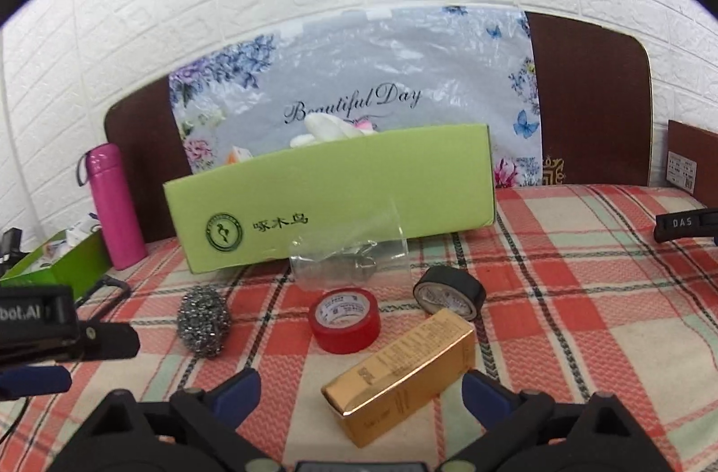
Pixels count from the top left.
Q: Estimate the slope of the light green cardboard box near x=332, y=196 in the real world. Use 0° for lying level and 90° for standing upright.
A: 0 degrees.
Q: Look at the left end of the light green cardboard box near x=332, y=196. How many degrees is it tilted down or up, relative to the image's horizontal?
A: 10 degrees down.
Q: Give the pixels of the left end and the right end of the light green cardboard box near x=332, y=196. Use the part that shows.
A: x=172, y=234 and x=494, y=175
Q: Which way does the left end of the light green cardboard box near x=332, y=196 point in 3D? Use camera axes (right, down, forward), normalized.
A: [-0.99, 0.16, 0.05]
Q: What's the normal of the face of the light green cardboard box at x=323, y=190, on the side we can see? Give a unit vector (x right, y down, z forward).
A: [0.01, 0.32, -0.95]
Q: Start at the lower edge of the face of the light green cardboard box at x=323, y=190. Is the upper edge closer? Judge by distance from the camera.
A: Yes.
